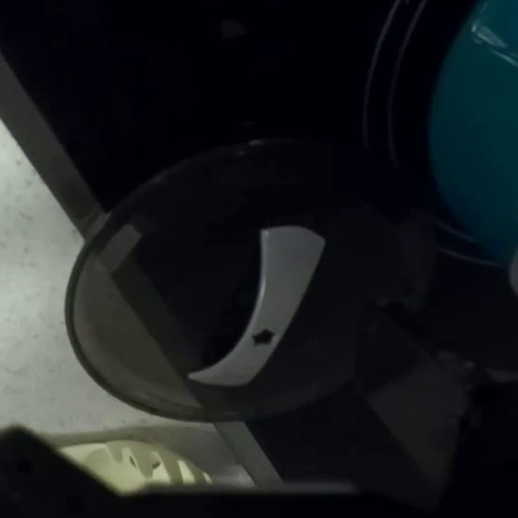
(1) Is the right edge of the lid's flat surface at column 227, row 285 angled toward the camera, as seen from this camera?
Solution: No
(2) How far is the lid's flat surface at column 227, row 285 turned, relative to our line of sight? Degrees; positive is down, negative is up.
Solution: 42
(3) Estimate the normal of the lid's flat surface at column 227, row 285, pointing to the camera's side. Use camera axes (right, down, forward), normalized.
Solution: (0.25, 0.63, -0.73)
